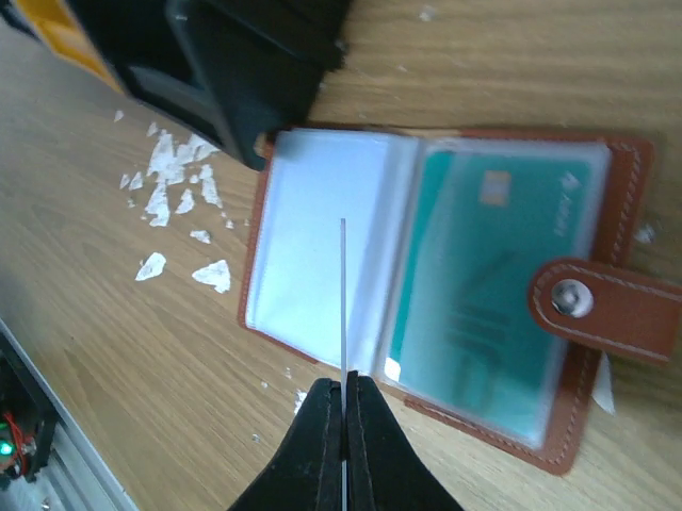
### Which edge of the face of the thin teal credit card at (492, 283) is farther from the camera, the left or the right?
left

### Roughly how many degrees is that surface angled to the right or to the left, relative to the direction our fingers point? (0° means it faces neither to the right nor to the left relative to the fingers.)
40 degrees left

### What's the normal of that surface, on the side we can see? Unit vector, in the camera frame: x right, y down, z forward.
x=-0.60, y=-0.03, z=-0.80

